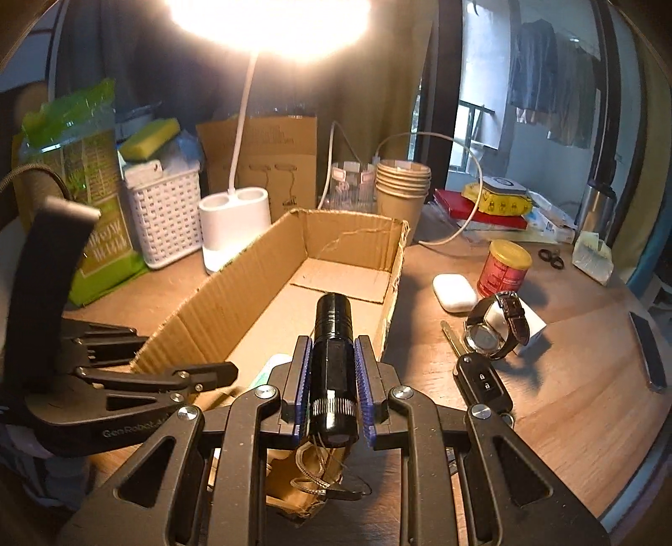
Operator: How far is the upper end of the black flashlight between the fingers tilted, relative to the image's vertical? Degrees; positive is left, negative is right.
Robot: -2
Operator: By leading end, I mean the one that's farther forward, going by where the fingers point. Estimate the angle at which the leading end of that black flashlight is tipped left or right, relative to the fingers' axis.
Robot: Right by 2 deg.
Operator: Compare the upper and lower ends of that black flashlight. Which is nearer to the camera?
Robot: Lower.
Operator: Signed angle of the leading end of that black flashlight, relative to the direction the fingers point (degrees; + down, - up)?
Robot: -20
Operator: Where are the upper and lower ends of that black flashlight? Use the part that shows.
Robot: x=336, y=293 and x=331, y=447
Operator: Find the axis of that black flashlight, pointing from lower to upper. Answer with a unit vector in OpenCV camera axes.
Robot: (0.02, -0.56, 0.83)
